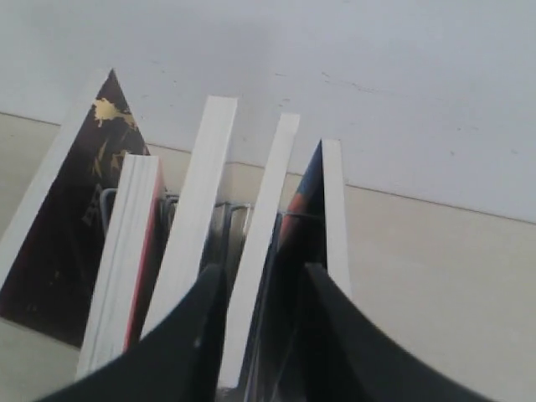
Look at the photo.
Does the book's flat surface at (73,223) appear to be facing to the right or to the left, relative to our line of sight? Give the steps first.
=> Normal (right, down, forward): x=0.99, y=0.13, z=-0.10
Result: to the right
